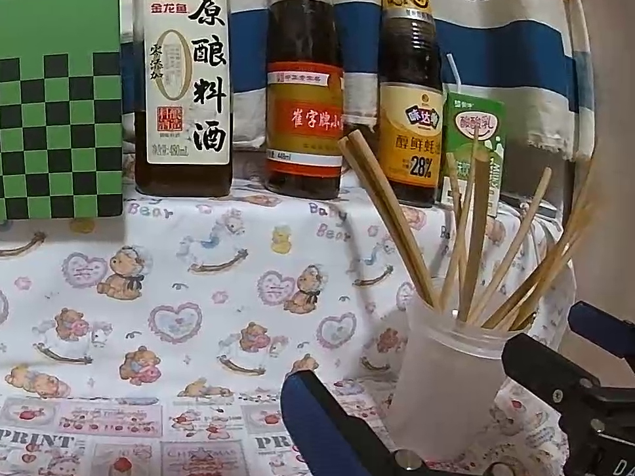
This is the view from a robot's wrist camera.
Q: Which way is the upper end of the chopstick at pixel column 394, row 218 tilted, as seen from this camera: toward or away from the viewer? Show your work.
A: Ends: upper column 347, row 135; lower column 432, row 306
Axis, lower to upper (right, down, forward): x=-0.50, y=-0.83, z=-0.24
Result: toward
